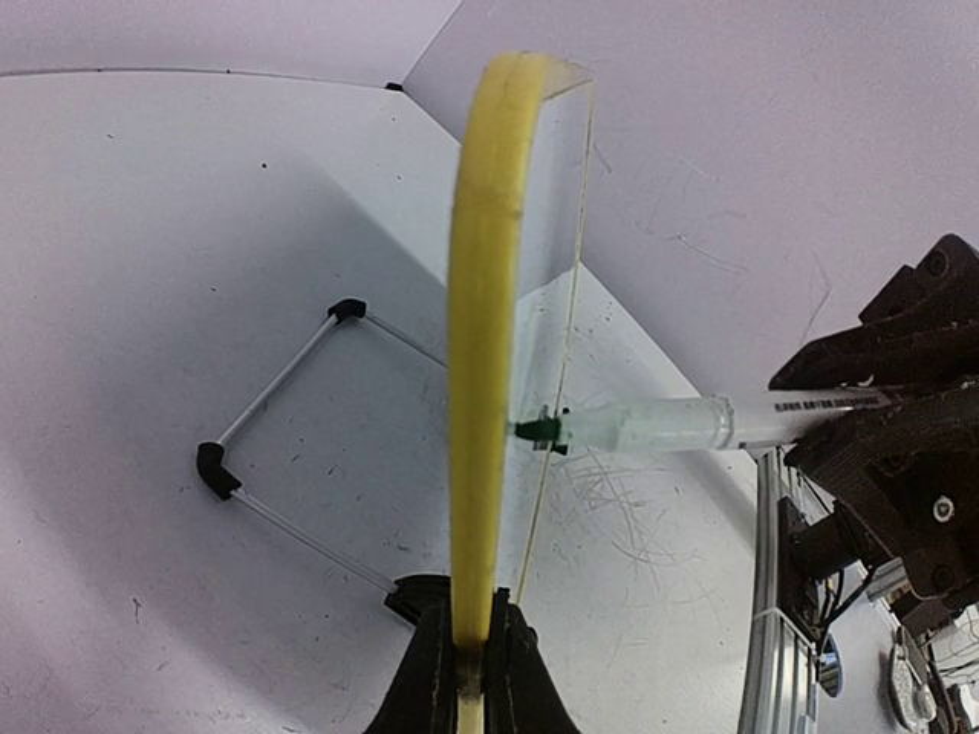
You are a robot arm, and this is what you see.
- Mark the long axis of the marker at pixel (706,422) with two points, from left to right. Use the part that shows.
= (516,435) and (895,401)
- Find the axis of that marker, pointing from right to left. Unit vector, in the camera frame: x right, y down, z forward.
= [-1.00, 0.04, -0.05]
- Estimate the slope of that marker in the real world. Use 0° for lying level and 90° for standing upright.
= 36 degrees
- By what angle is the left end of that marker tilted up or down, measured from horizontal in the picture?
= 5 degrees down
